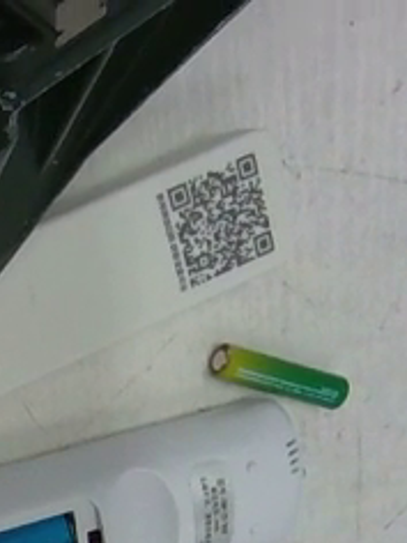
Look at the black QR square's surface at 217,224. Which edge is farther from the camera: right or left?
The right edge
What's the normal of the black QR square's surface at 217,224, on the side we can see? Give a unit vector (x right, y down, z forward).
(0.51, 0.07, -0.86)
